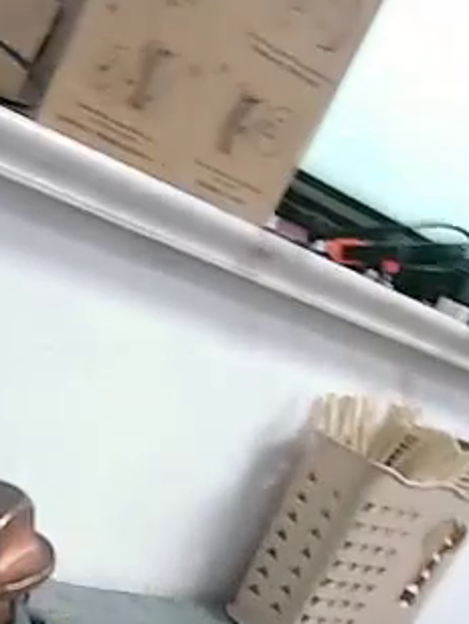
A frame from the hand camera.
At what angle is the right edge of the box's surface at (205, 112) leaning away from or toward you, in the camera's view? 33° away from me
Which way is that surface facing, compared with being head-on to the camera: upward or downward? Downward
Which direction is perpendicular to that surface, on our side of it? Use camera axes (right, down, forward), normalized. x=0.56, y=0.30, z=-0.77
